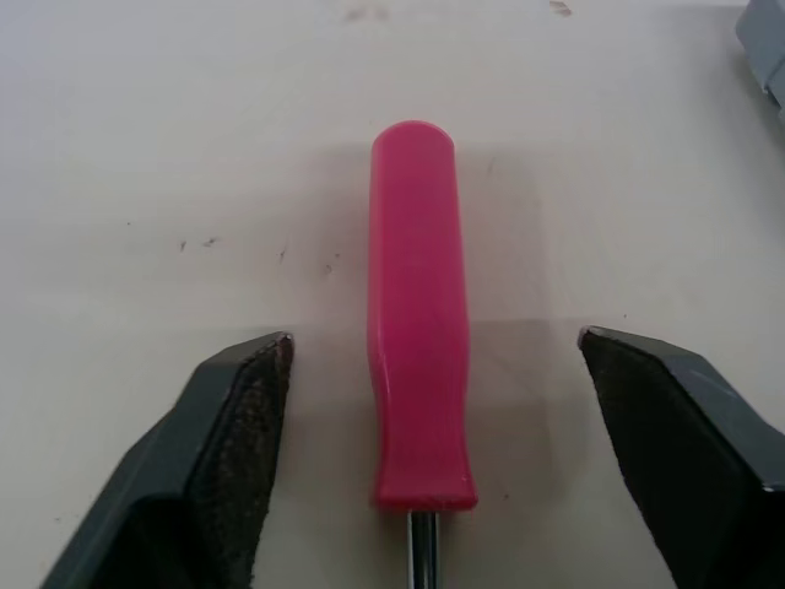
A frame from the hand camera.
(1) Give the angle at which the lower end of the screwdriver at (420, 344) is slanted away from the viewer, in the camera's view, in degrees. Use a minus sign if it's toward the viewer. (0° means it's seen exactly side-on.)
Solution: -22
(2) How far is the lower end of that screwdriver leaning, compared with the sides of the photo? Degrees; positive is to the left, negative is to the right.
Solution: -2
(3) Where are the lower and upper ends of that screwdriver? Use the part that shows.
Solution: (430, 588) and (410, 121)
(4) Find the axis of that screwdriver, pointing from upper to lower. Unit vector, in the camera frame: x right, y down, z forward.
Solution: (0.02, 0.91, -0.41)
